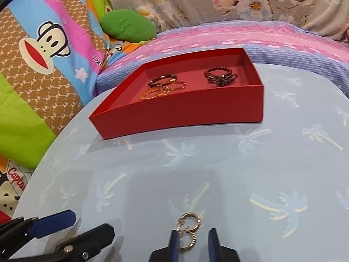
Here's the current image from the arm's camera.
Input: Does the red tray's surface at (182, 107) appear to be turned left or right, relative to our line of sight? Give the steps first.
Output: Normal (right, down, forward): (-0.19, 0.65, -0.73)
Result: left
